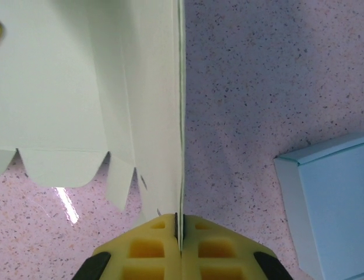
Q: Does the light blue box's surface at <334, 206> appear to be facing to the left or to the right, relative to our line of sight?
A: to the right
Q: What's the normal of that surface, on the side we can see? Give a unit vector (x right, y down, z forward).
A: [0.10, 0.06, -0.99]
